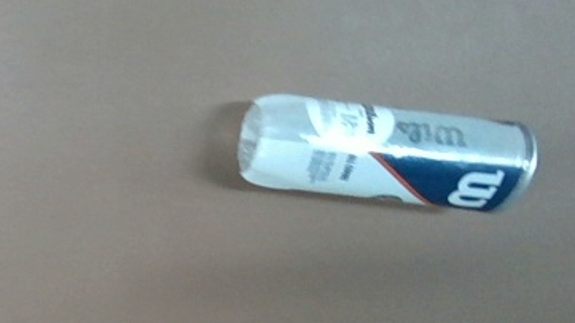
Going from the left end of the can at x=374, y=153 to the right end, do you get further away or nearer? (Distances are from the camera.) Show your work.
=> Ends: right x=534, y=172; left x=239, y=137
Axis, left to right (right, down, forward): [0.95, 0.14, 0.29]
Result: further away
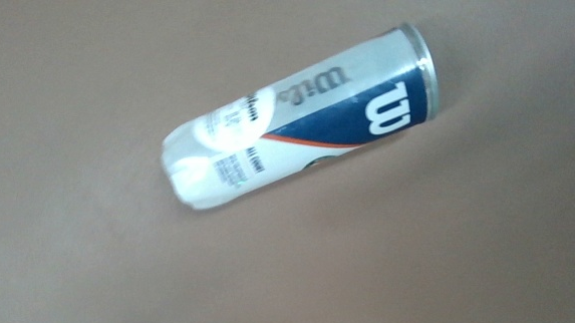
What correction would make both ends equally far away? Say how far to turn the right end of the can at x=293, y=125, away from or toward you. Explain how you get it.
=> Ends: right x=432, y=58; left x=172, y=184
Axis, left to right (right, down, forward): [0.91, -0.41, -0.06]
Result: turn it 1° away from me
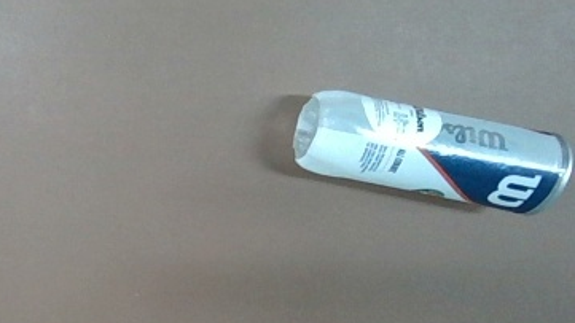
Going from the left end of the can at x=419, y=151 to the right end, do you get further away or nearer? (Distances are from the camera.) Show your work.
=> Ends: right x=566, y=184; left x=297, y=123
Axis, left to right (right, down, forward): [0.93, 0.24, 0.27]
Result: further away
